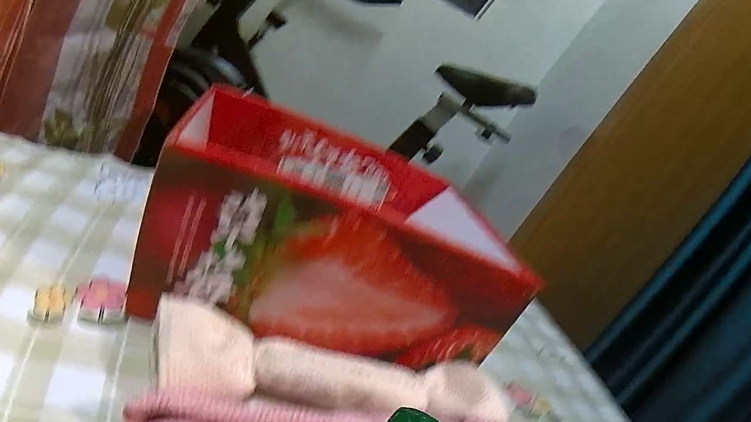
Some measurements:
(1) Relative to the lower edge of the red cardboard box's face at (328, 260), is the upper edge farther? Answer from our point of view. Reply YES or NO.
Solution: NO
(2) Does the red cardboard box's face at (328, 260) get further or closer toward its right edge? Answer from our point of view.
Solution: further
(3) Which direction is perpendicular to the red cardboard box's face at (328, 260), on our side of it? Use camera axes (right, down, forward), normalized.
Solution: x=0.21, y=0.40, z=-0.89
